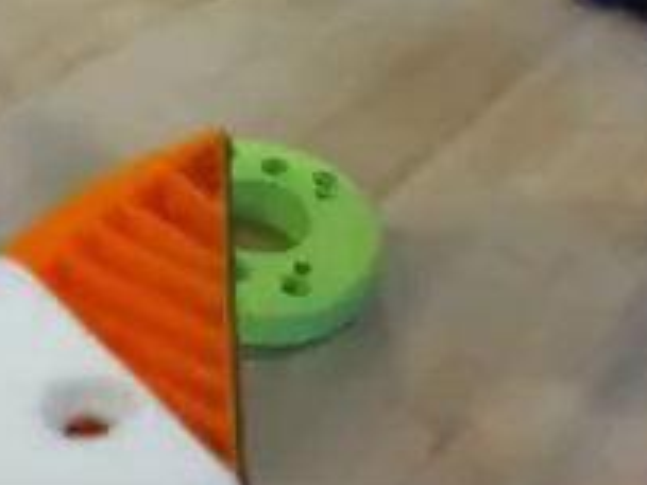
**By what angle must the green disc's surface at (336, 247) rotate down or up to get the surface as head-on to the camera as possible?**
turn it down by 47 degrees

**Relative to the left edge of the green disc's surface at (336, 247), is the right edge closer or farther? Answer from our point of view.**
farther

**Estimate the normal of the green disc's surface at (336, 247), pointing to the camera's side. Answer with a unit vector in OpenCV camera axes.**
x=0.21, y=-0.72, z=-0.66

